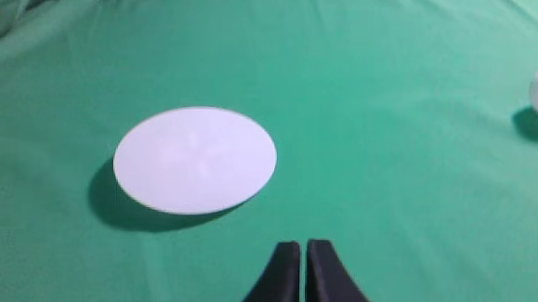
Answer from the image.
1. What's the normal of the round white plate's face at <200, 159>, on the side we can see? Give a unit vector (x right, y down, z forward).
(-0.02, -0.76, -0.65)
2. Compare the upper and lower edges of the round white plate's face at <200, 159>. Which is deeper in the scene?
the upper edge
